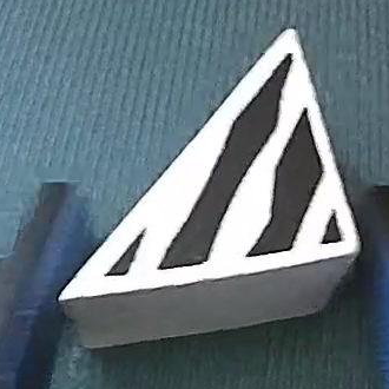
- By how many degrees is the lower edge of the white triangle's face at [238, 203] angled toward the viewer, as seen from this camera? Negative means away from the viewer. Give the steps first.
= Normal (right, down, forward): (-0.05, -0.51, -0.86)
Result: 30
